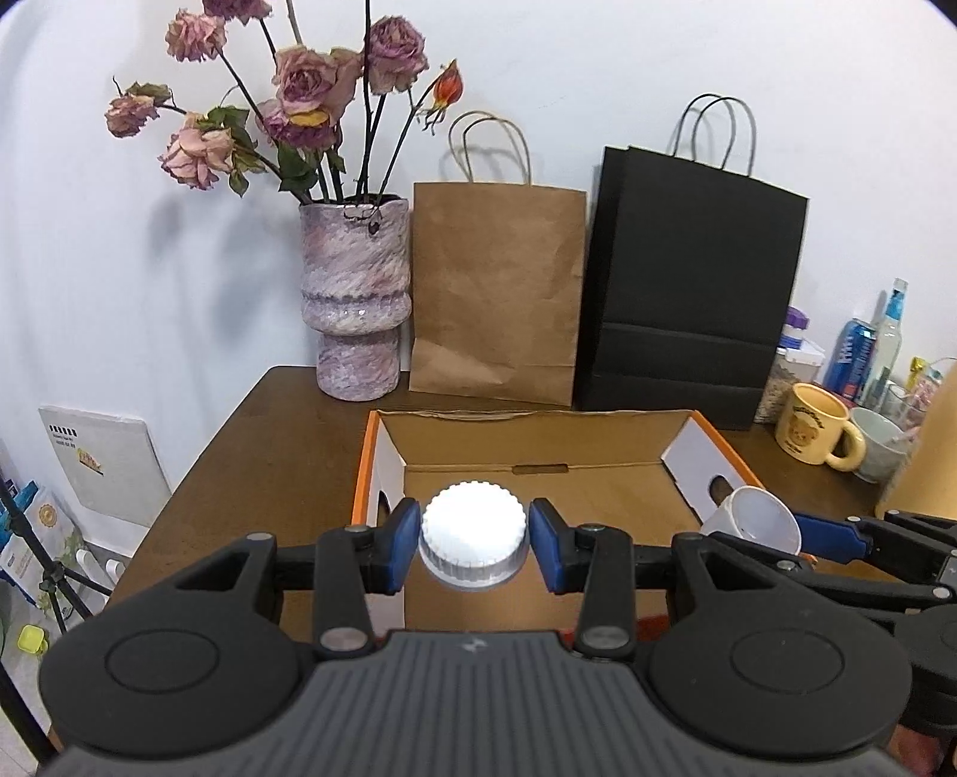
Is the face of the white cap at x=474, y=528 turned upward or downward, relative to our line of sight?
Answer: up
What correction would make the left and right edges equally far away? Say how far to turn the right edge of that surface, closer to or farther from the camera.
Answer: turn it 3 degrees farther from the camera
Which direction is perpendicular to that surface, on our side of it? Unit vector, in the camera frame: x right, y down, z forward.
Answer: (-0.04, -0.76, -0.65)
